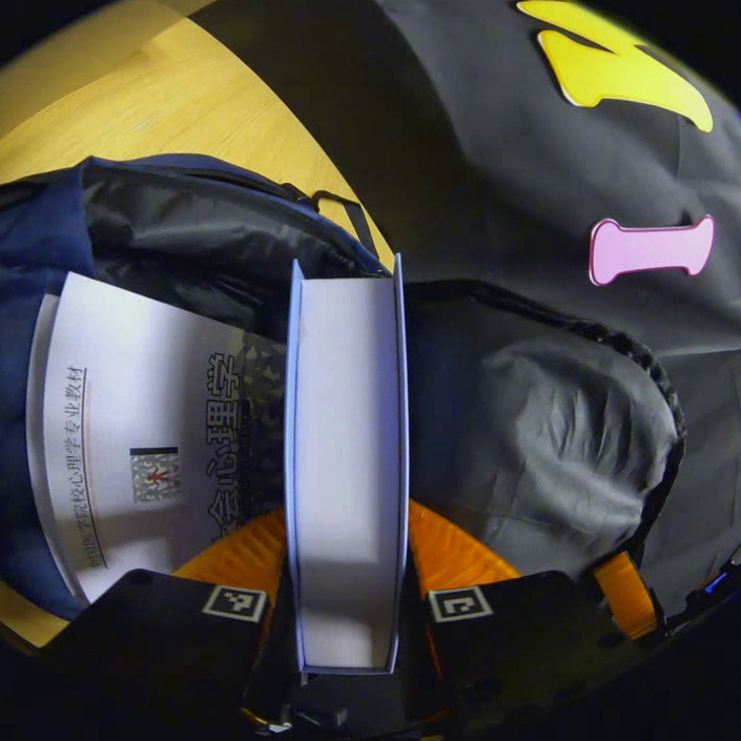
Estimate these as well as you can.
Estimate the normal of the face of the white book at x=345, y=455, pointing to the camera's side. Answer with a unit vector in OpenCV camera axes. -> [0.01, -0.26, -0.96]
